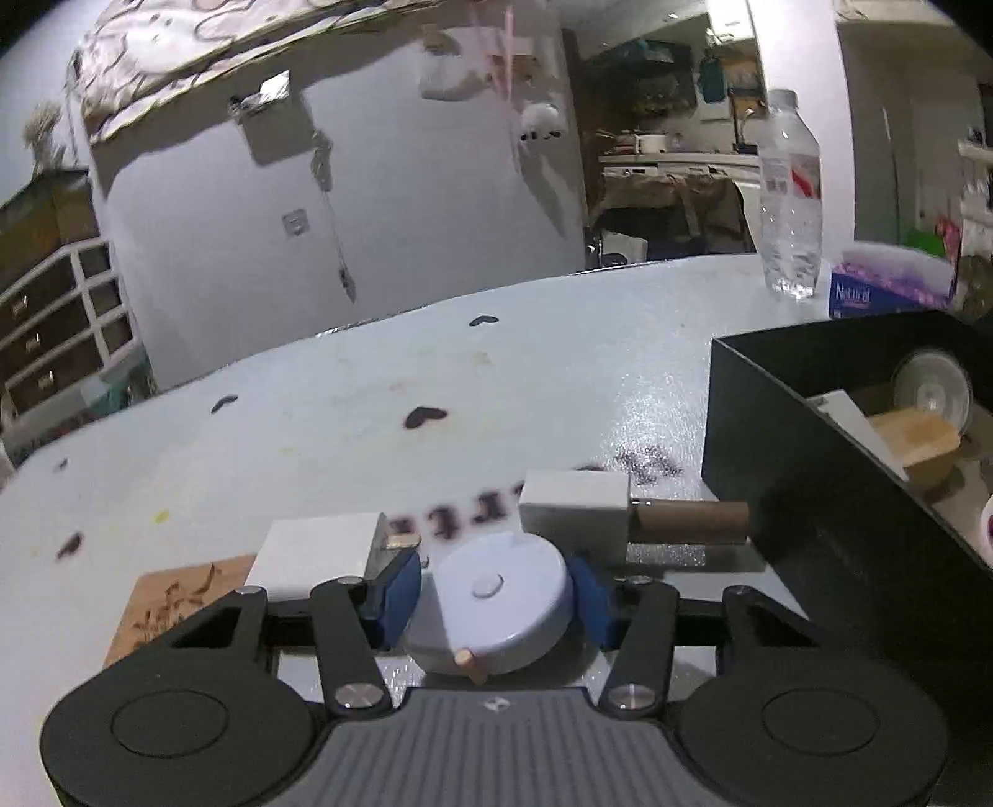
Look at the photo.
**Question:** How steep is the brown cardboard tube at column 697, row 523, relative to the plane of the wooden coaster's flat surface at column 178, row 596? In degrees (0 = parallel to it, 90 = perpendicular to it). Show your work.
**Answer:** Ends: right column 762, row 524; left column 631, row 522
Axis, left to right (right, down, forward): [0.96, -0.01, -0.27]
Other normal: [-0.16, -0.86, -0.48]
Result: 1 degree.

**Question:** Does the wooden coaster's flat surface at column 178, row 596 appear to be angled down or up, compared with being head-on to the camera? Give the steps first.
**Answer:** Normal (right, down, forward): [-0.16, -0.86, -0.48]
Result: Up.

